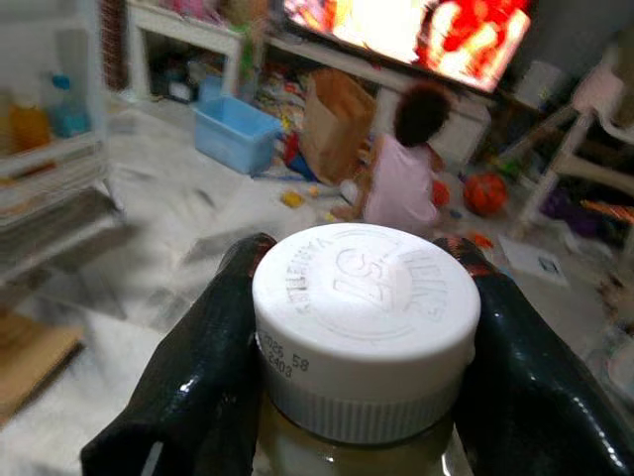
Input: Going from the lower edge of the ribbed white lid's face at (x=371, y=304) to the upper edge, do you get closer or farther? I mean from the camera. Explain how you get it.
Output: Normal (right, down, forward): x=0.04, y=-0.83, z=-0.56
Result: farther
